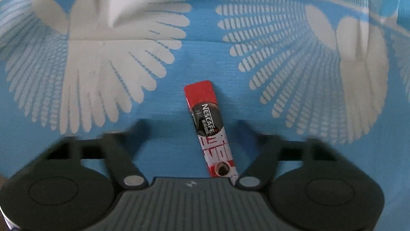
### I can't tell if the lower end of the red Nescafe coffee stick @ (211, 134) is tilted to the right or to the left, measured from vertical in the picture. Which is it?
to the right

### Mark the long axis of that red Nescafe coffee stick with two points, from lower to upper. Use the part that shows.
(228, 185) and (195, 82)

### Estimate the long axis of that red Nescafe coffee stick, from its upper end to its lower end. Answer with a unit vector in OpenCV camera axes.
[0.30, 0.95, -0.05]

